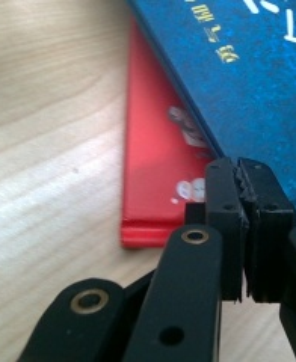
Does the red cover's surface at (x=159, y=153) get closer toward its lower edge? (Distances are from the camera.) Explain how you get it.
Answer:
Normal (right, down, forward): (0.12, -0.29, -0.95)
Result: yes
